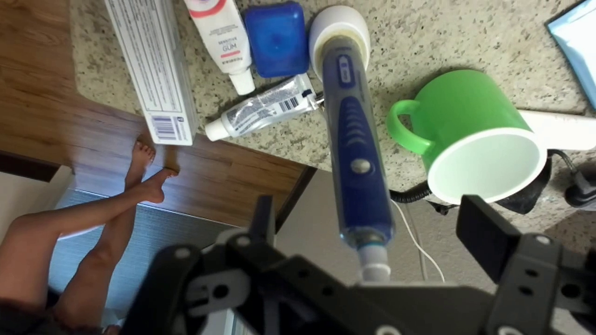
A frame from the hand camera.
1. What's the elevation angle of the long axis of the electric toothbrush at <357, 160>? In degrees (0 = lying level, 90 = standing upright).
83°
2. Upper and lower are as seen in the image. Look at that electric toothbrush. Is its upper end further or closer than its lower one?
further
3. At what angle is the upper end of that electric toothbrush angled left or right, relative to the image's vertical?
left by 7°
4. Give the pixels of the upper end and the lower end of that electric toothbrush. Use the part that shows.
<341, 35> and <373, 283>
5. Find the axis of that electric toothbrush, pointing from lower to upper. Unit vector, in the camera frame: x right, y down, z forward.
x=0.01, y=-0.79, z=0.61
